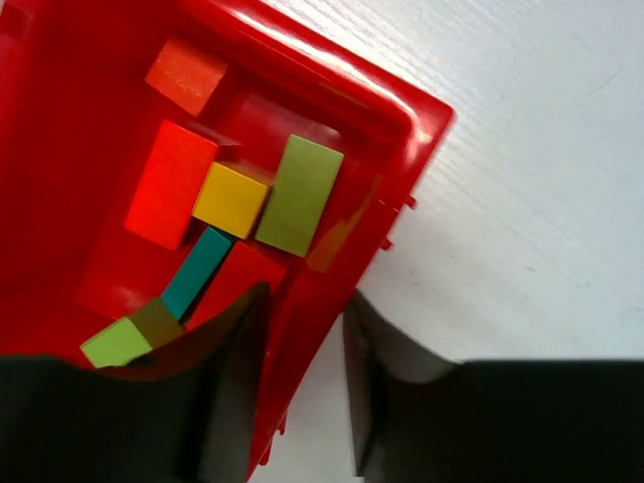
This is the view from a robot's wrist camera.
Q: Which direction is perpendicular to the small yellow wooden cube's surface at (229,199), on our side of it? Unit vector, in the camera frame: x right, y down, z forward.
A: (-0.02, 0.20, -0.98)
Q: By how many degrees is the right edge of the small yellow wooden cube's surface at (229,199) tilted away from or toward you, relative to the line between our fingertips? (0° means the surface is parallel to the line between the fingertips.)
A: 1 degree toward
